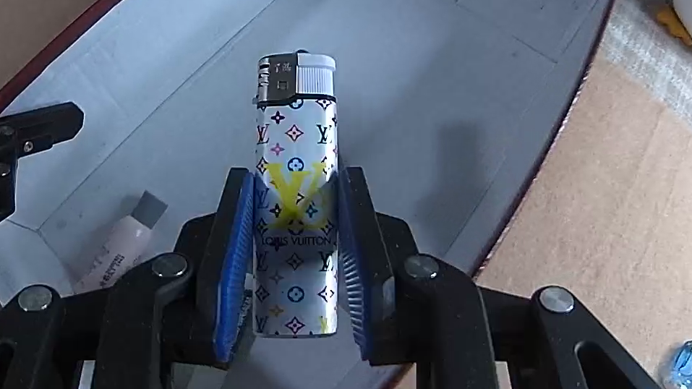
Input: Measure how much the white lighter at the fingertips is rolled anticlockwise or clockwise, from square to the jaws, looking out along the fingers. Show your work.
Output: Ends: upper (297,50); lower (300,338)
Axis, lower to upper (right, down, forward): [-0.03, -1.00, 0.06]
Fingers: [-0.11, -0.52, 0.85]
Result: anticlockwise by 1 deg
